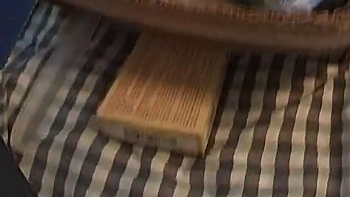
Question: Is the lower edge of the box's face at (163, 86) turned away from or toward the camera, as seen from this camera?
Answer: toward

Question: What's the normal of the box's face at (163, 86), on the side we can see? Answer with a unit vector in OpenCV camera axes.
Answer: x=-0.09, y=-0.62, z=-0.78

